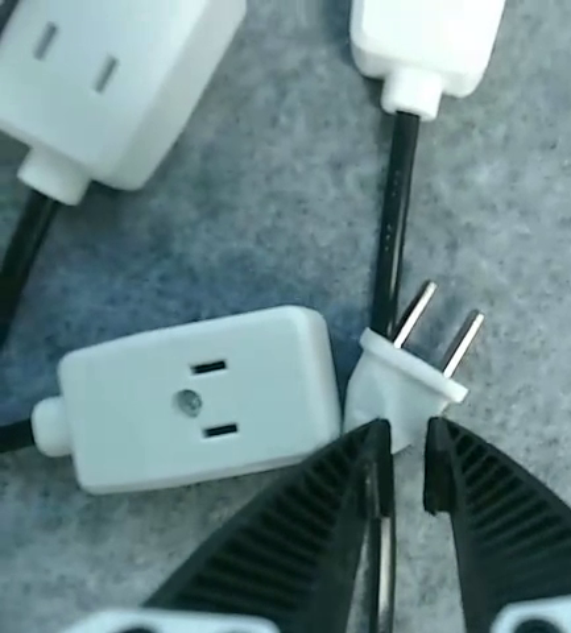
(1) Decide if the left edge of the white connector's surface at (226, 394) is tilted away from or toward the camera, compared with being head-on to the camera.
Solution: Away.
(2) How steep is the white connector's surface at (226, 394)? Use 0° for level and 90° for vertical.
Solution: 2°.
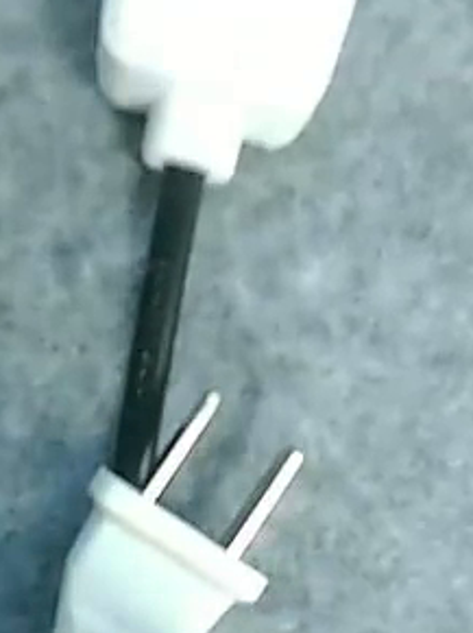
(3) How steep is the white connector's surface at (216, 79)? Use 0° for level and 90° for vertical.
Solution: 17°.
